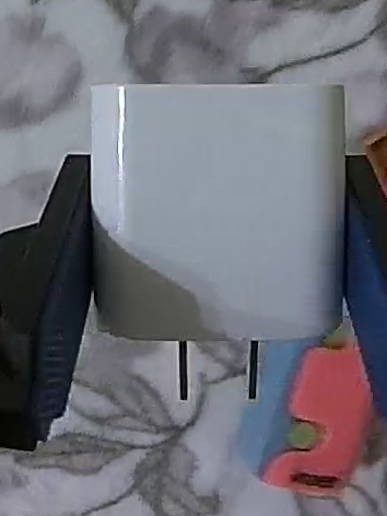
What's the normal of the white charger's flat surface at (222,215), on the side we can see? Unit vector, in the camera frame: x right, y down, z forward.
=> [-0.04, 0.24, -0.97]
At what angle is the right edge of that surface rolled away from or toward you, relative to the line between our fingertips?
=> toward me by 2 degrees
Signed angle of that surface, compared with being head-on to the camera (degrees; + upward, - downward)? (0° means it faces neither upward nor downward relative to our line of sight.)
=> -10
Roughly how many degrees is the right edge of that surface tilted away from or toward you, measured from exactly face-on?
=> 0 degrees
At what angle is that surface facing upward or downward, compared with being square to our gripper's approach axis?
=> upward by 23 degrees
